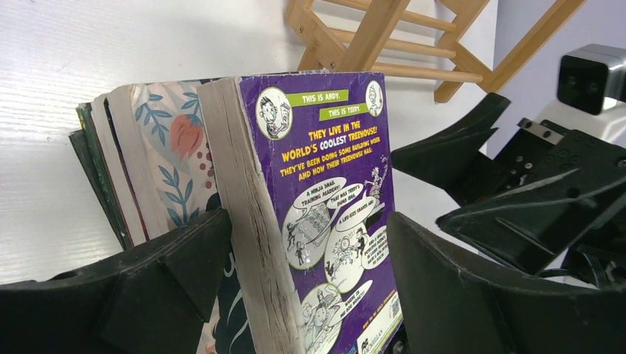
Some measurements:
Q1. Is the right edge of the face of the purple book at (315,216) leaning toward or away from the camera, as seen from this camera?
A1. away from the camera

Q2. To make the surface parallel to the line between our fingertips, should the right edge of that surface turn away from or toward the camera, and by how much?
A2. turn it 51° toward the camera

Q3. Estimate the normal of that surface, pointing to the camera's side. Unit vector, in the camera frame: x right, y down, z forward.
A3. [0.76, 0.03, -0.65]

